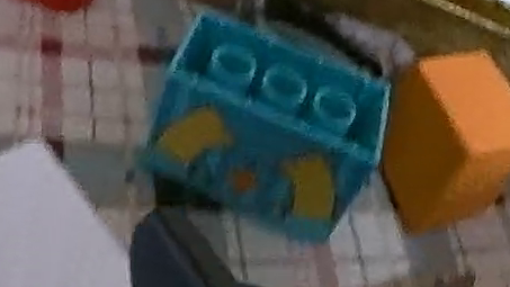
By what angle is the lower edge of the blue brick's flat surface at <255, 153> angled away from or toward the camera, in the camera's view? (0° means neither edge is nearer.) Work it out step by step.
Normal (right, down, forward): x=-0.23, y=0.65, z=-0.73
Result: Away from the camera by 42 degrees.

